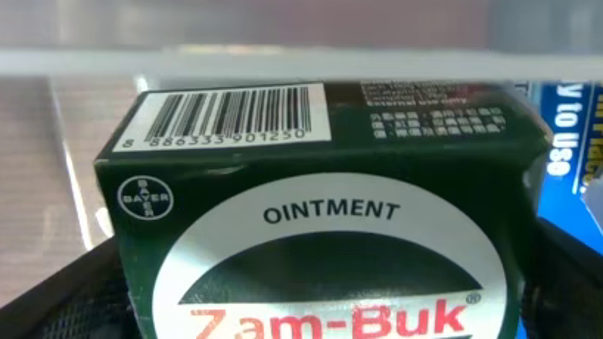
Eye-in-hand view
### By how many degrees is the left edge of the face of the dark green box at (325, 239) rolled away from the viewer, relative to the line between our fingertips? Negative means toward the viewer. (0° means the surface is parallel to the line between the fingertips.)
-4

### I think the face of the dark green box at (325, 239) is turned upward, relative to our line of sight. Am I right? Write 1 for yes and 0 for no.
0

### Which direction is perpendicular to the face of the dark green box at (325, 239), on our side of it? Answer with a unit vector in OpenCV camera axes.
x=0.02, y=0.47, z=-0.88

